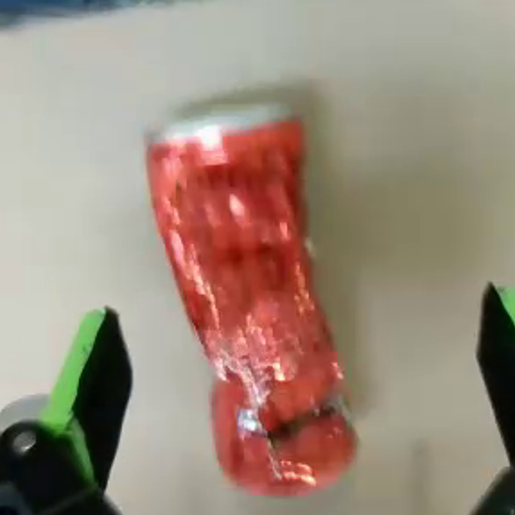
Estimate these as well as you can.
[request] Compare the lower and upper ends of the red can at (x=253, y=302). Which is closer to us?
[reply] upper
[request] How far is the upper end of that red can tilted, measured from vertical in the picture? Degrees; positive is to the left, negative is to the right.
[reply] 15
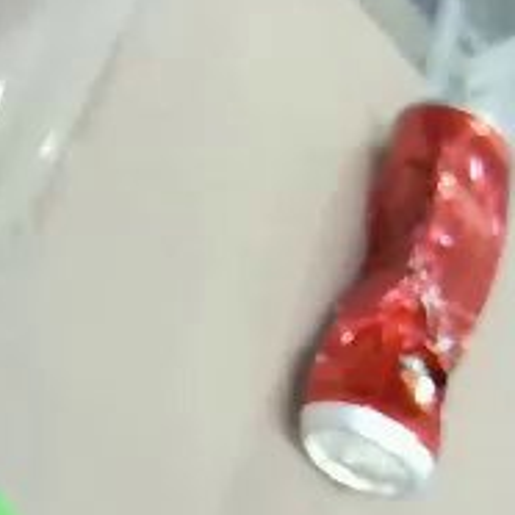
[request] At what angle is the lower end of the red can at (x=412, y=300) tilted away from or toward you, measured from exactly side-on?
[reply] toward by 28 degrees
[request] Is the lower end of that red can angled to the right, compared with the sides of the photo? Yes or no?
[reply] no
